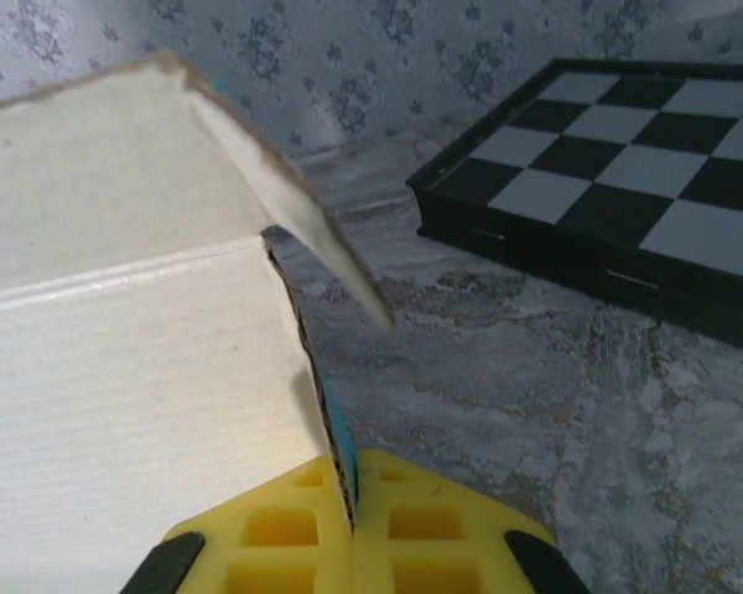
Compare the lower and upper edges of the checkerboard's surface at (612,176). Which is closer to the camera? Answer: the lower edge
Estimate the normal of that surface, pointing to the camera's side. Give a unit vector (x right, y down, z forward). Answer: [-0.24, -0.69, -0.68]
